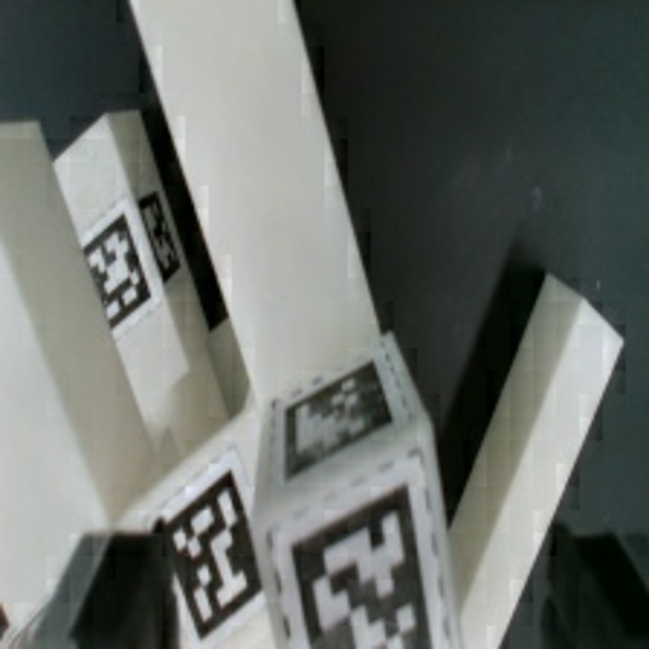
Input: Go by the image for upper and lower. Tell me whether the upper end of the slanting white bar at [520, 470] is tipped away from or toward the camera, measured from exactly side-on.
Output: Toward
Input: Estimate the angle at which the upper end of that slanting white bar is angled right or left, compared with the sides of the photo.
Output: 22 deg right
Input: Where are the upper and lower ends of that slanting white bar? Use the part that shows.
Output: [587, 302] and [456, 631]
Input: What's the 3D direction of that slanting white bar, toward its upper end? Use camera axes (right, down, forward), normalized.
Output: x=0.48, y=-0.85, z=-0.22
